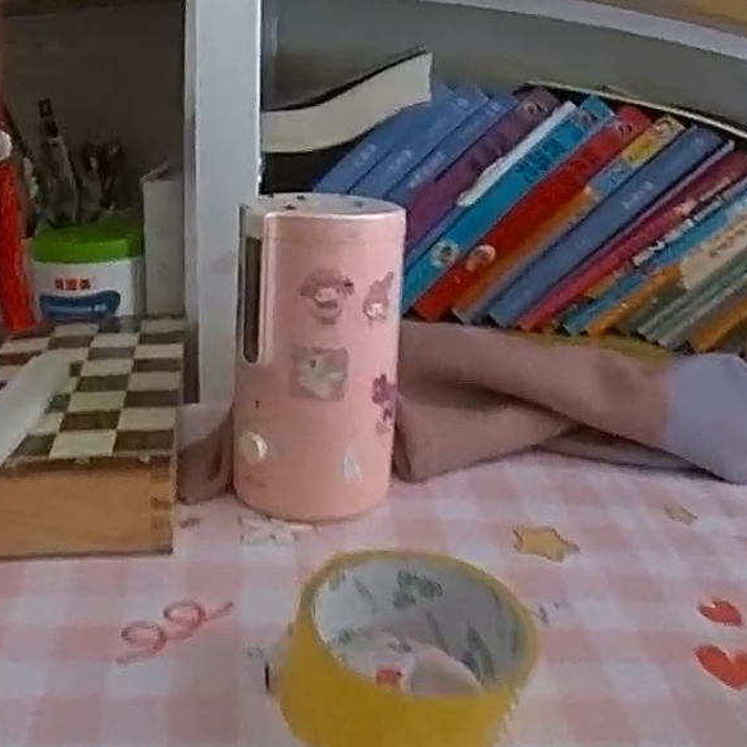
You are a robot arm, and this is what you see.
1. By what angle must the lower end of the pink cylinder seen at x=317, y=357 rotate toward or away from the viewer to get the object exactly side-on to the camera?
Turn it 18 deg toward the viewer
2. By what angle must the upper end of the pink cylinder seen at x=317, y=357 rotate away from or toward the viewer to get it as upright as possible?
0 deg
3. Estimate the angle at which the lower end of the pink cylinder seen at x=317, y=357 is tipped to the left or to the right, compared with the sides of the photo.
2 deg to the left
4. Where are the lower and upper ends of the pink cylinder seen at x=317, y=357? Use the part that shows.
x=310, y=521 and x=324, y=194
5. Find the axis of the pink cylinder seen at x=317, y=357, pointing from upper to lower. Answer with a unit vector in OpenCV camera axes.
x=-0.07, y=0.95, z=0.31
